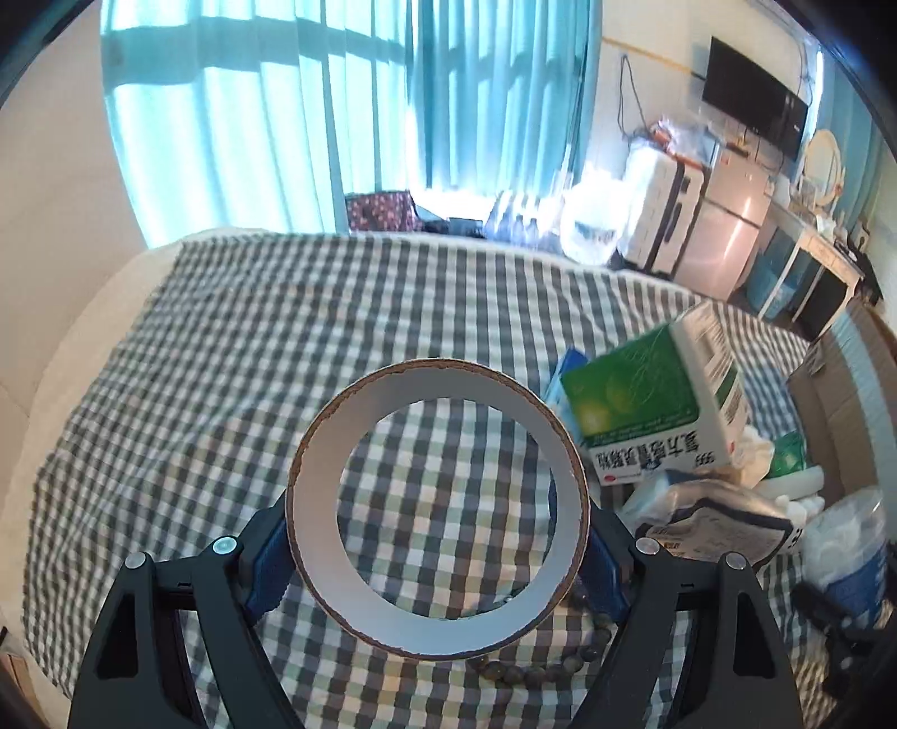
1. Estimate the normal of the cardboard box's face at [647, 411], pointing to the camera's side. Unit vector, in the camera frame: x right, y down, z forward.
(-0.82, 0.24, -0.52)
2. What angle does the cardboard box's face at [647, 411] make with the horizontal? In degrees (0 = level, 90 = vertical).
76°.
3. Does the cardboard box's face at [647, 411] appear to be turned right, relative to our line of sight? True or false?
False.
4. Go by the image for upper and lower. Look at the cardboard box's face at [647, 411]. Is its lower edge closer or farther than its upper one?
Farther.
